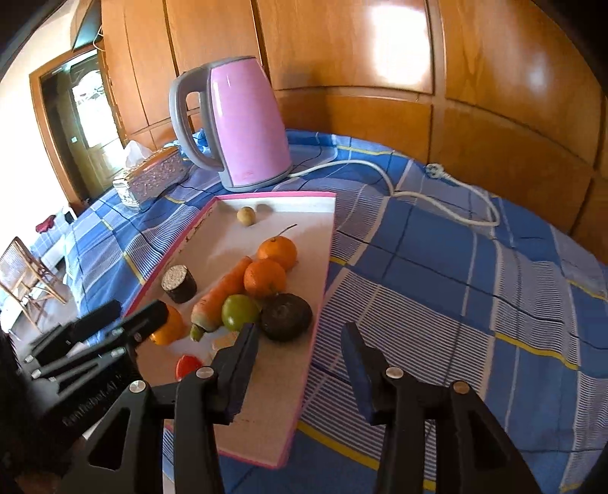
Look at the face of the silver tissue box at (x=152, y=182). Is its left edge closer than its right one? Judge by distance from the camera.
Yep

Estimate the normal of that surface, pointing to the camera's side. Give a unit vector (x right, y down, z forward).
[0.88, 0.20, -0.44]

